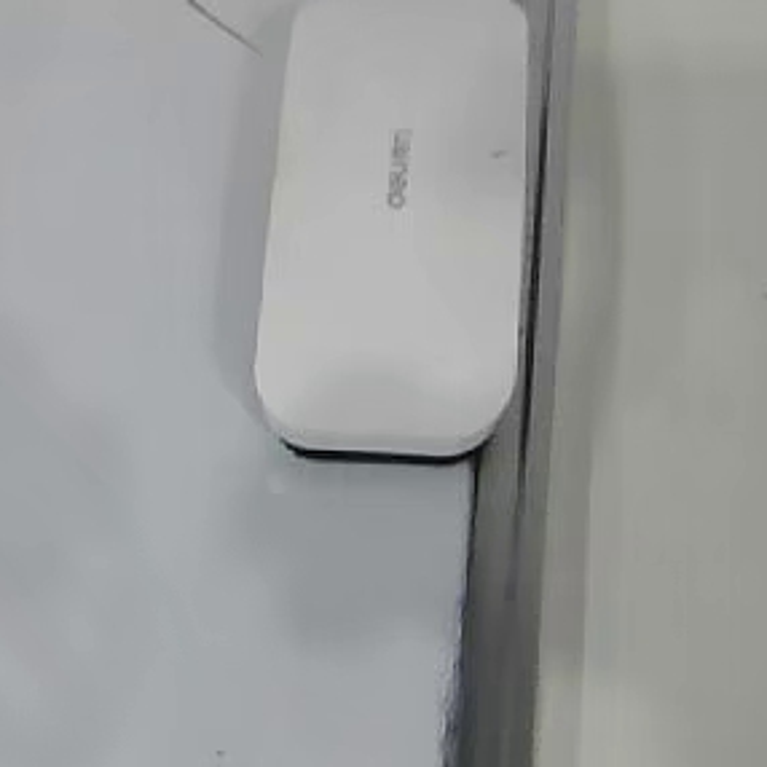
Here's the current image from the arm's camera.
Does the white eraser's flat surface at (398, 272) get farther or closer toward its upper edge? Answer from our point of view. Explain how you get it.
Normal (right, down, forward): x=0.01, y=-0.45, z=-0.89
Result: Farther.

